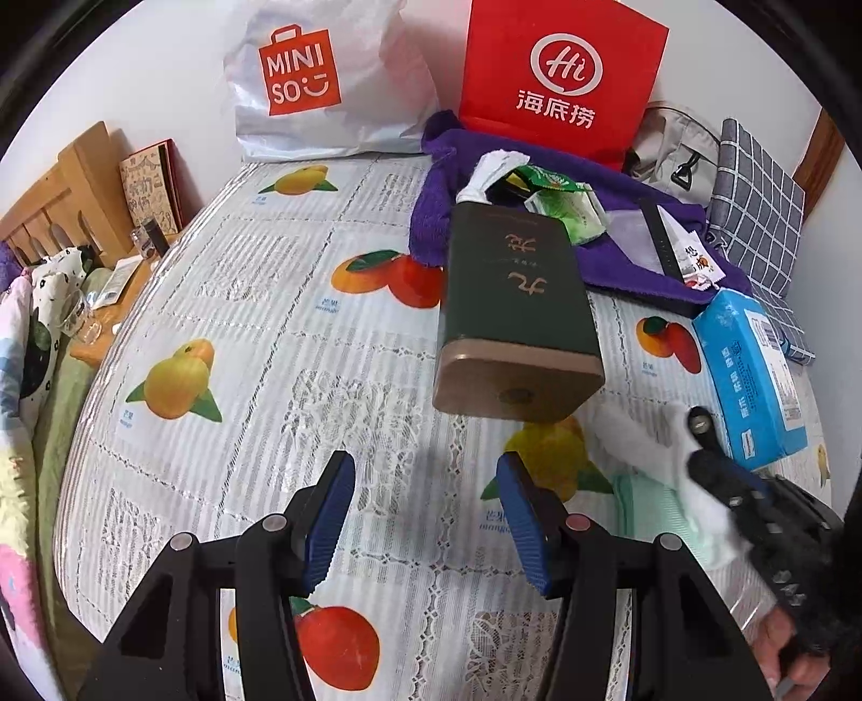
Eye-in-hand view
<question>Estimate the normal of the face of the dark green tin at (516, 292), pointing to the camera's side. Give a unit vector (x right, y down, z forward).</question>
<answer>(0.07, -0.52, -0.85)</answer>
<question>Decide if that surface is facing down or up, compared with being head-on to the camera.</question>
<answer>up</answer>
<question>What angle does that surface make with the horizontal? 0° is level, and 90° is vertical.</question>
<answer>2°</answer>
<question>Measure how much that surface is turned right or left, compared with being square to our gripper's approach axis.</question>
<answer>right by 3°</answer>
